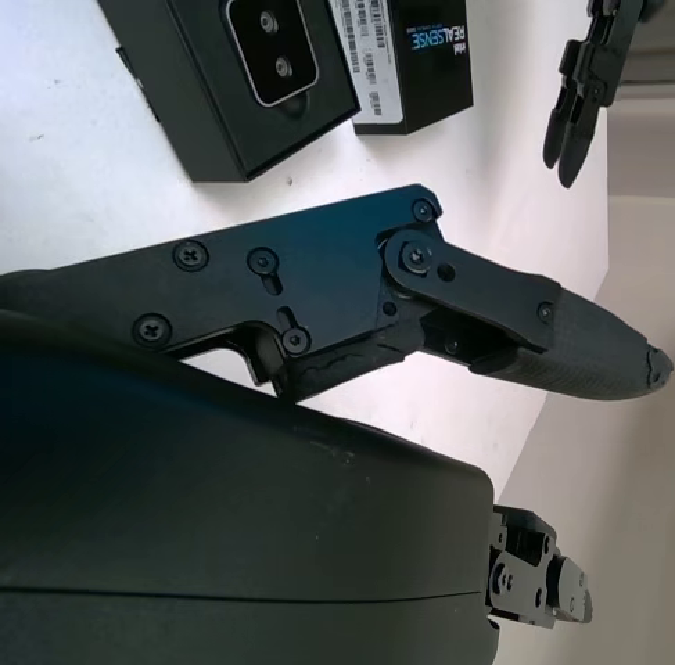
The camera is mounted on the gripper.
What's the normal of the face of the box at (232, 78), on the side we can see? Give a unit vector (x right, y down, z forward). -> [0.72, 0.21, -0.67]
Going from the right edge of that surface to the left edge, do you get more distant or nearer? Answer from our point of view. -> Nearer.
